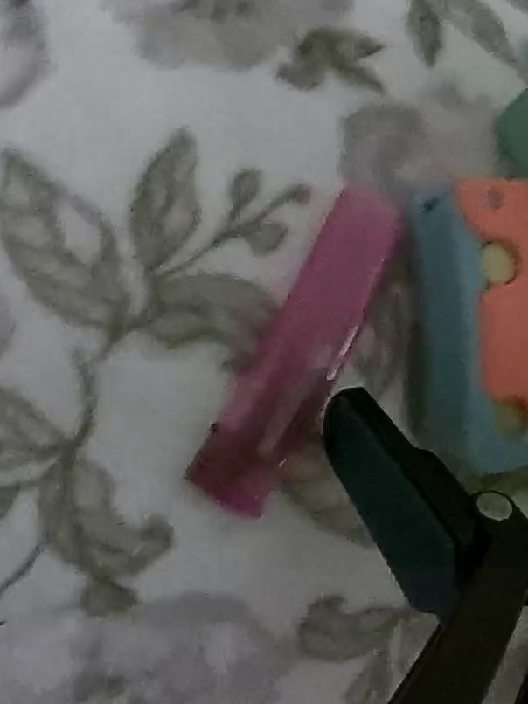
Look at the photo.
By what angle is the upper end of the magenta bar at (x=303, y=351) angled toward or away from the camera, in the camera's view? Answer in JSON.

{"direction": "away", "degrees": 7}

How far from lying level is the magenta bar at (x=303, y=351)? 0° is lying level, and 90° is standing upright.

3 degrees.

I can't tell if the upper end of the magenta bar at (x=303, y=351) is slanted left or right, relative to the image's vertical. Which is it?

Right.

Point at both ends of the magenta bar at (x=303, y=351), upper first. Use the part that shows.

(x=378, y=193) and (x=213, y=502)

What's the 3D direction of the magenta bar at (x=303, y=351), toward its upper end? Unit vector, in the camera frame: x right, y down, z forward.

(0.48, -0.87, 0.08)

